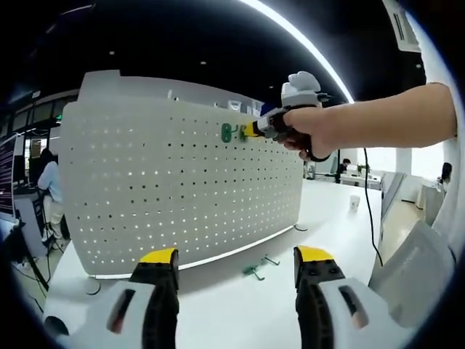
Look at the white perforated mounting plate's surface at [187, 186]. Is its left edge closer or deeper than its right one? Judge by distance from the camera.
Closer.

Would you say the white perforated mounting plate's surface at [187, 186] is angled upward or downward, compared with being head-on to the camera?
Down.

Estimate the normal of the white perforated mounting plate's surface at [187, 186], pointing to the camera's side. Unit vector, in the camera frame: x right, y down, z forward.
x=0.56, y=0.11, z=-0.82

